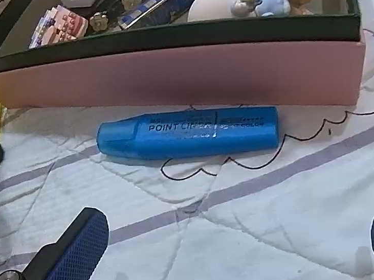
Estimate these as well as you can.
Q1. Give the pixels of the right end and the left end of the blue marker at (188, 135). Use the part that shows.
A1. (280, 126) and (96, 143)

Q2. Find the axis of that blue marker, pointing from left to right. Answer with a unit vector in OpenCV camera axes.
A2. x=0.94, y=-0.08, z=-0.33

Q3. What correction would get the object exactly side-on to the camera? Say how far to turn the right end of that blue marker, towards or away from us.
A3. turn it 21° away from us

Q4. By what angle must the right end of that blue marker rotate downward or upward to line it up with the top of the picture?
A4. turn it 5° down

